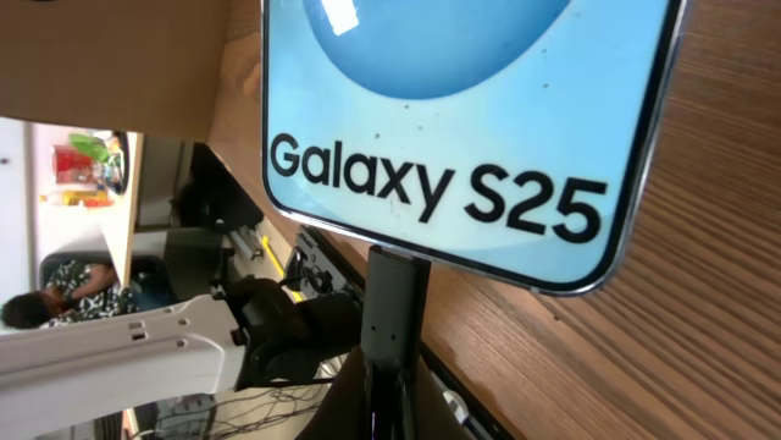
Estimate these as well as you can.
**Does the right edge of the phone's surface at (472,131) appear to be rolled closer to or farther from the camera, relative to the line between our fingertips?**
closer

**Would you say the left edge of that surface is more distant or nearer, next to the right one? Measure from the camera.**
more distant

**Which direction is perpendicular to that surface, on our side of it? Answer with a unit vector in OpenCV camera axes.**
x=-0.54, y=0.18, z=-0.82

